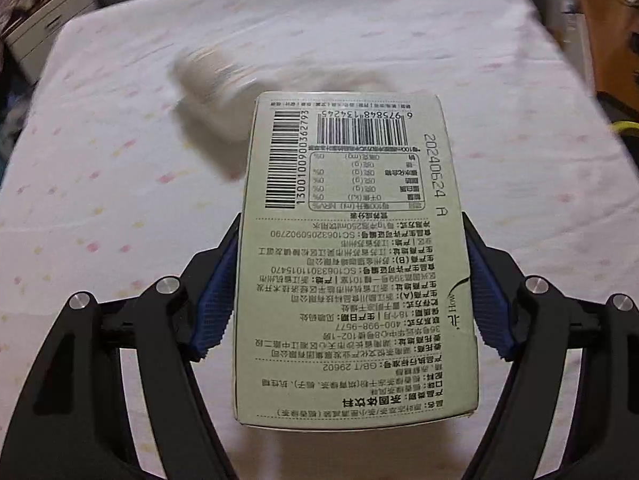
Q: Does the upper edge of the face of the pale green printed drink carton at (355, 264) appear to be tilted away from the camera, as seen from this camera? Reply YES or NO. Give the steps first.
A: Normal (right, down, forward): x=-0.01, y=-0.29, z=-0.96
Result: YES
